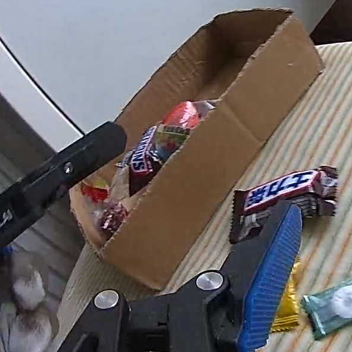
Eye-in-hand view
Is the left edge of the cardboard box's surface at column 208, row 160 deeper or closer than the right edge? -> closer
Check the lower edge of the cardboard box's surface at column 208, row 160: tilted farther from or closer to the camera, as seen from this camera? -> farther from the camera
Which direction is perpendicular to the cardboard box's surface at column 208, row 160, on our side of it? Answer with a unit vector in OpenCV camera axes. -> (0.44, 0.32, -0.84)
